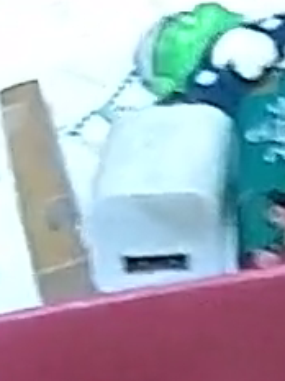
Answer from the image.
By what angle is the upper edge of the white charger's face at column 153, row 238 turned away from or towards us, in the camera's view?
32° towards us

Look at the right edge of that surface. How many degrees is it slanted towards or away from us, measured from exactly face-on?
9° towards us

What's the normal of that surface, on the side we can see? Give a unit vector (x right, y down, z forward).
x=-0.15, y=0.48, z=-0.86

